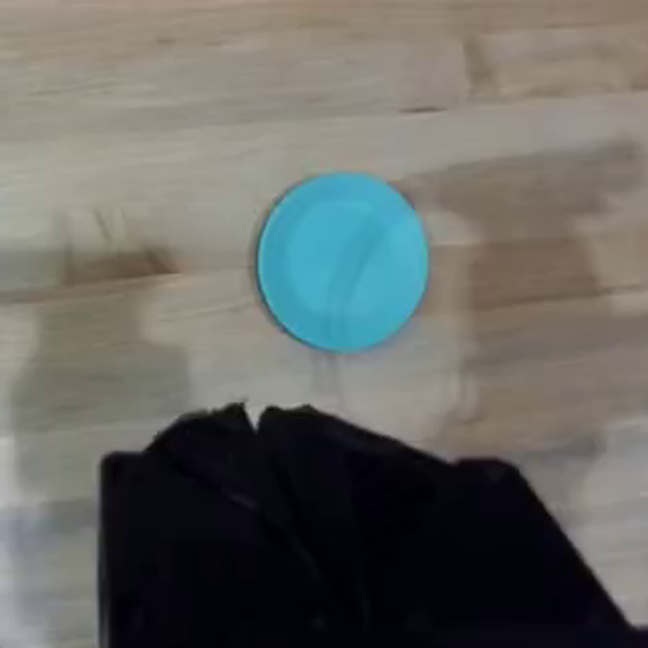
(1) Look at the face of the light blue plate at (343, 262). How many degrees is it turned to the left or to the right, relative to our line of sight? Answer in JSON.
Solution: {"direction": "right", "degrees": 25}
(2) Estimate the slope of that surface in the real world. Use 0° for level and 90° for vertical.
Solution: 1 deg
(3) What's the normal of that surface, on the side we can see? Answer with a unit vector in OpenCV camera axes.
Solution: (0.40, -0.01, -0.92)
